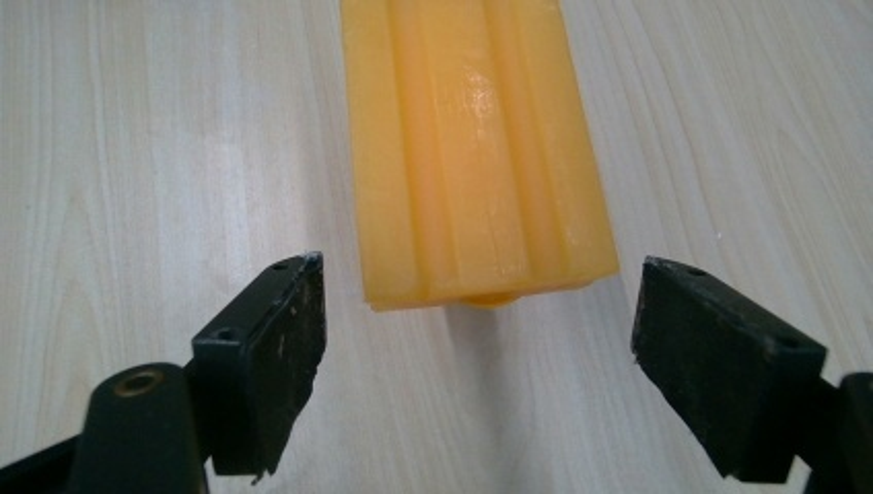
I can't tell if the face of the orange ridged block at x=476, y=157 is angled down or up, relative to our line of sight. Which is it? up
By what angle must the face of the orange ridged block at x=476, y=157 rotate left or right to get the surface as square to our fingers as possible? turn it left by 2°
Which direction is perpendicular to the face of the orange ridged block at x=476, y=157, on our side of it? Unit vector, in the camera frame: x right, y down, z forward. (0.04, -0.21, -0.98)
